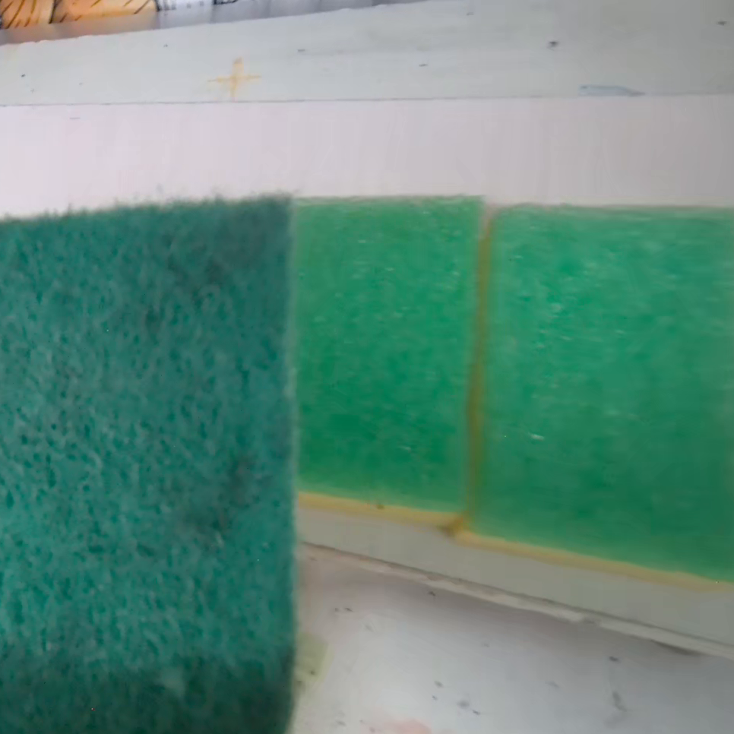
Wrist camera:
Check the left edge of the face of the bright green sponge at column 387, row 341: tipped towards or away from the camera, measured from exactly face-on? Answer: towards the camera
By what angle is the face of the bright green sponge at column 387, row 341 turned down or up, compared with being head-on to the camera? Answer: up by 30°
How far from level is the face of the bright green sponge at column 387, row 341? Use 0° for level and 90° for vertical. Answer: 2°
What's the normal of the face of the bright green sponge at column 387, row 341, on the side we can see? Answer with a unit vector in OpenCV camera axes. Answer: (0.19, -0.46, -0.87)
